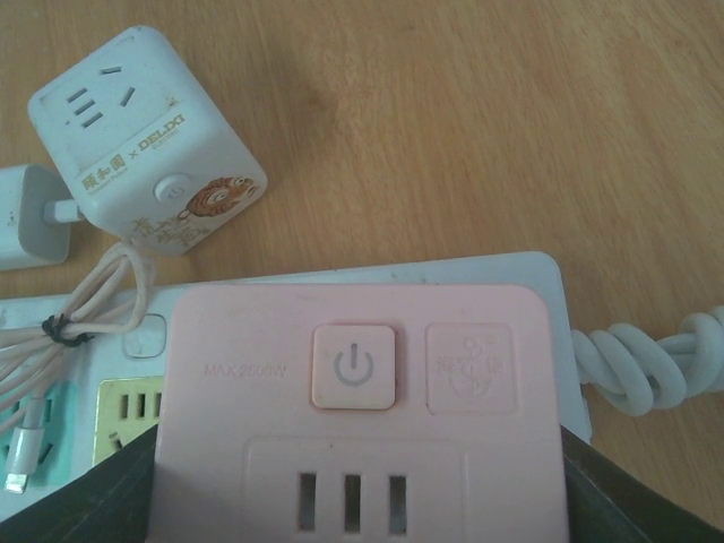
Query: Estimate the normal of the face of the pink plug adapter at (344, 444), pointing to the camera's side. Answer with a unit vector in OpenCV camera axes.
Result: (0.00, -0.20, -0.98)
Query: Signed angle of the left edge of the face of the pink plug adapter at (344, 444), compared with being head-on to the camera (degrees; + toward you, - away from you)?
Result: -2
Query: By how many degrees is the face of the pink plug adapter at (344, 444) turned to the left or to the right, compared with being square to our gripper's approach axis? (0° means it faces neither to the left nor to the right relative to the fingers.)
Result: 0 degrees
